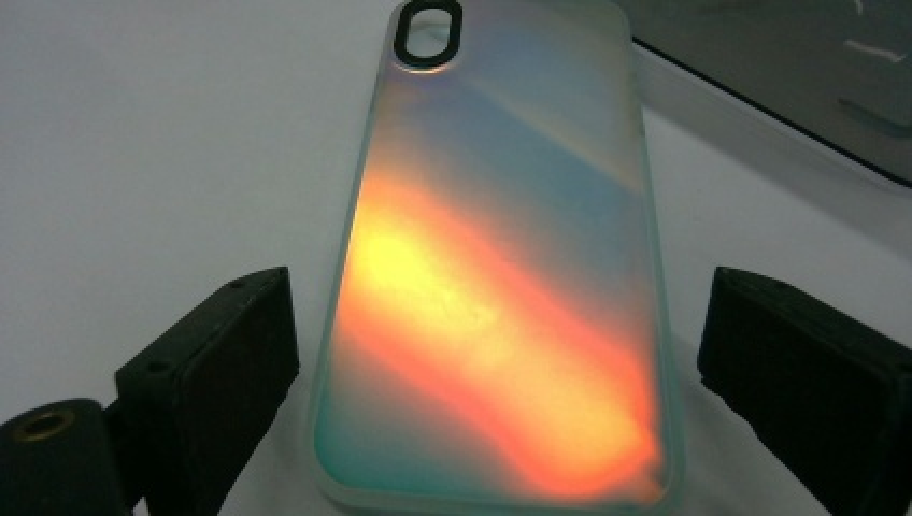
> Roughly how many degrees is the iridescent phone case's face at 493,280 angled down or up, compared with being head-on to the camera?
Up by 22 degrees
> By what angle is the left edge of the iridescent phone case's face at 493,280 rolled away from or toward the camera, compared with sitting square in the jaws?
0 degrees
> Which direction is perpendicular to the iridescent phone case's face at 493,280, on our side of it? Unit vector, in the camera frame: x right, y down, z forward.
(0.00, -0.42, -0.91)
